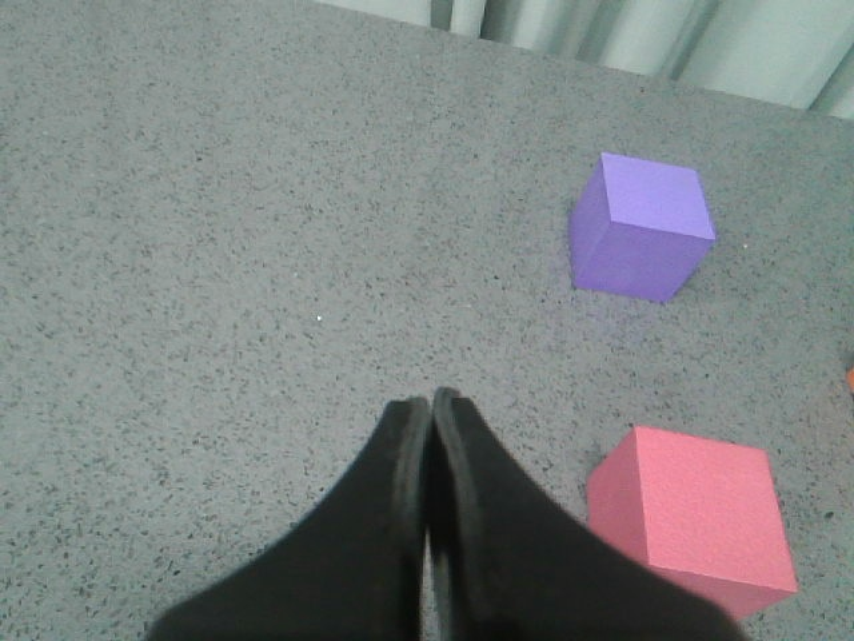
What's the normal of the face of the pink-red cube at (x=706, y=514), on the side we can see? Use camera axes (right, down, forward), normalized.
(0.15, -0.58, -0.80)

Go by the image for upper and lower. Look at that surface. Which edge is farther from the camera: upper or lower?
upper

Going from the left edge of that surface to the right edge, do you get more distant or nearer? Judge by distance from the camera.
more distant

